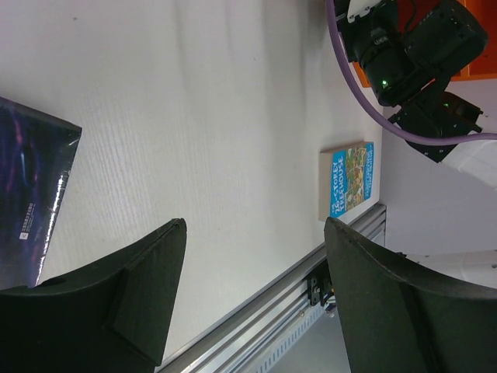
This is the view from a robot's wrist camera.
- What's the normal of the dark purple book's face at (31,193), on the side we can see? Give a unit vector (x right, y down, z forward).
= (0.73, 0.02, -0.68)
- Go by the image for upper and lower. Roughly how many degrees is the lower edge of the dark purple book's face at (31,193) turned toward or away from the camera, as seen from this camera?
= Away by 2°.
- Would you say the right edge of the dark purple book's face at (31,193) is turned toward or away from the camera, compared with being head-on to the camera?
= Away.
